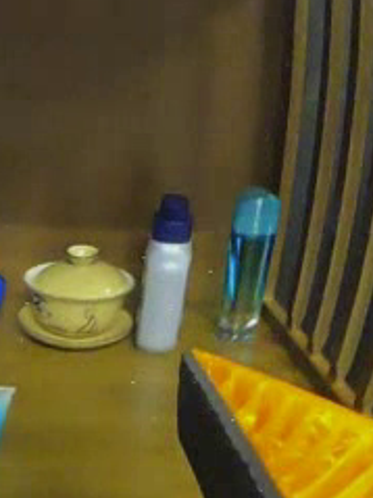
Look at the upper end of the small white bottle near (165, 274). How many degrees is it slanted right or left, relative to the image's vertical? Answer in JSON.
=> {"direction": "right", "degrees": 7}
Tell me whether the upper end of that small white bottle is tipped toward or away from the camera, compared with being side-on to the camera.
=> Toward
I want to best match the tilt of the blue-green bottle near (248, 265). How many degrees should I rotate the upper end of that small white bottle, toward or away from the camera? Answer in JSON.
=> {"turn": "toward", "degrees": 8}
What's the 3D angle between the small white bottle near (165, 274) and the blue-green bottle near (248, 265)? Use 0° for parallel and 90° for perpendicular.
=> 8°
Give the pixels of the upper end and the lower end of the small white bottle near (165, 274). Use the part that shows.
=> (175, 194) and (154, 353)
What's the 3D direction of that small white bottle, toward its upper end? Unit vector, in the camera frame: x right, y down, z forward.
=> (0.09, -0.96, -0.28)
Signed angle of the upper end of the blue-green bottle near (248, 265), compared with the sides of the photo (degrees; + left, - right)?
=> -10
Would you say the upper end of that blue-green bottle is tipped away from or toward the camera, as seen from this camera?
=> Toward
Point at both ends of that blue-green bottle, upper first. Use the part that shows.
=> (260, 186) and (233, 344)
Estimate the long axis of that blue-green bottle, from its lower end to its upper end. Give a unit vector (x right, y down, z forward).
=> (0.09, -0.91, -0.41)
